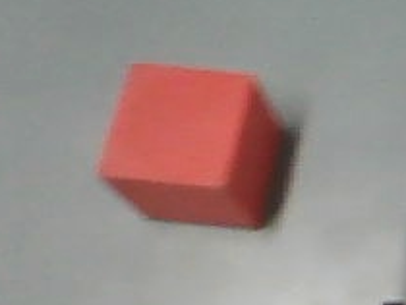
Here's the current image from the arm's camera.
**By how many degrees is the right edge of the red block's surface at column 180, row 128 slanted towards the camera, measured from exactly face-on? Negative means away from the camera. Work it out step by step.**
Normal (right, down, forward): x=-0.24, y=-0.39, z=-0.89
Result: 16

